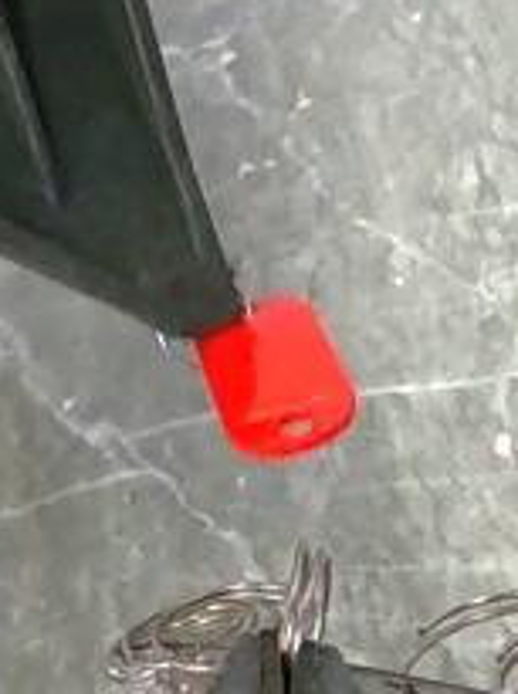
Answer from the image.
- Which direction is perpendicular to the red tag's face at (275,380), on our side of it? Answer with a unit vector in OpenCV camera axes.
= (-0.36, -0.69, -0.63)
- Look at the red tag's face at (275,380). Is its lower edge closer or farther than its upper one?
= Closer
